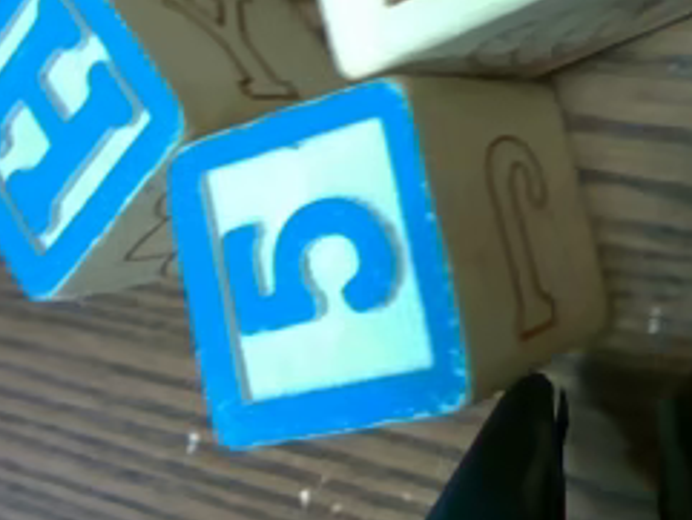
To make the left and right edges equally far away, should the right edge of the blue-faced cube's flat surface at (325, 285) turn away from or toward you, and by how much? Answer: turn it 40° away from me
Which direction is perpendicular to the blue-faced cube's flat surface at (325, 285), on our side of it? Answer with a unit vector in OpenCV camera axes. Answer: (-0.62, 0.11, -0.78)
